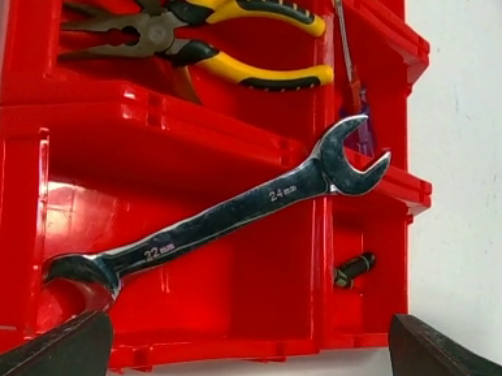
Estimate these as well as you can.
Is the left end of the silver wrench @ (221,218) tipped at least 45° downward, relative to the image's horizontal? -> no
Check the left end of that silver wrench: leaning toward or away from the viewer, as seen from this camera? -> toward
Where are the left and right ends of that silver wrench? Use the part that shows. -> (53,297) and (385,143)
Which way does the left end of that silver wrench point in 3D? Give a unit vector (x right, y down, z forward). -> [-0.88, 0.40, -0.25]
